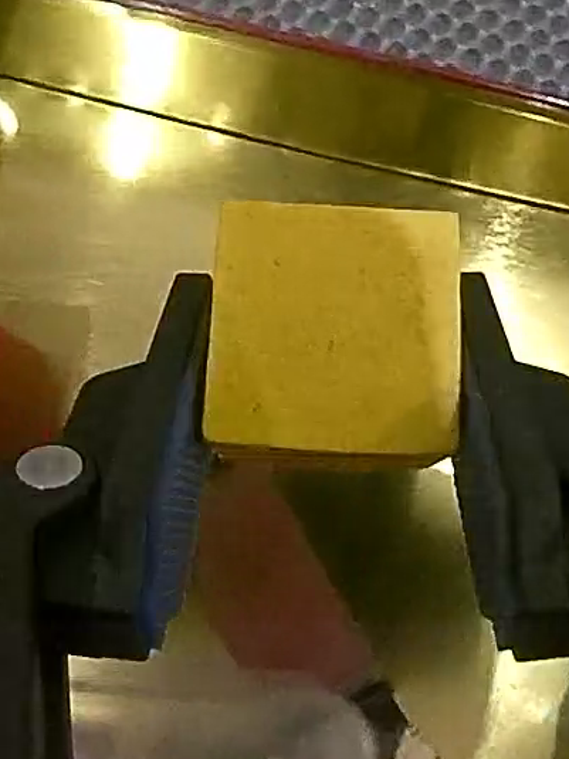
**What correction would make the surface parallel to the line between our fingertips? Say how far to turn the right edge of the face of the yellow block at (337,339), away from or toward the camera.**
turn it away from the camera by 2°

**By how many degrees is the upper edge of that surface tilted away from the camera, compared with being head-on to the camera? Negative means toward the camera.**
12

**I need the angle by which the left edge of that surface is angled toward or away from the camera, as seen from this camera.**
away by 1°

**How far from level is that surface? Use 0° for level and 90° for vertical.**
6°

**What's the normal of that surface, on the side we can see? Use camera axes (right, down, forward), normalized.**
(-0.07, -0.17, -0.98)

